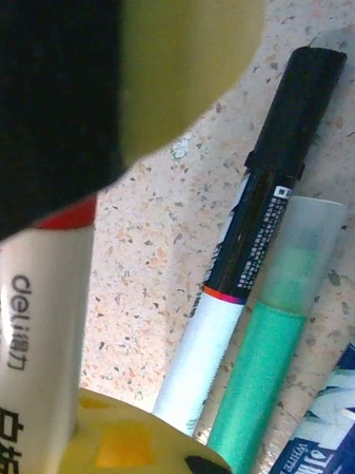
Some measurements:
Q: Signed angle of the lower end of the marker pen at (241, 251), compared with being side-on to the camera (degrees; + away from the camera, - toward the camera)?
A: 7
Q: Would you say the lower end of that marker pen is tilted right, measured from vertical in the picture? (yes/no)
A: no
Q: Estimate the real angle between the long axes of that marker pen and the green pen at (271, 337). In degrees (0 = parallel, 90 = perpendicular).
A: 4°
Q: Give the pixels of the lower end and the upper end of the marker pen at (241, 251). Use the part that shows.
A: (170, 424) and (323, 48)
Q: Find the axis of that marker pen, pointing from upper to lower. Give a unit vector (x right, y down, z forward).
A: (-0.31, 0.94, 0.12)
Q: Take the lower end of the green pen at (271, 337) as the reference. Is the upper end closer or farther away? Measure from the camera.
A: closer
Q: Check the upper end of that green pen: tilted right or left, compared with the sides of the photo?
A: right
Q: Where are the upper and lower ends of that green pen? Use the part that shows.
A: (320, 200) and (223, 472)
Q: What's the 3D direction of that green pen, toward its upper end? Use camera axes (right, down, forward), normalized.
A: (0.25, -0.96, -0.08)
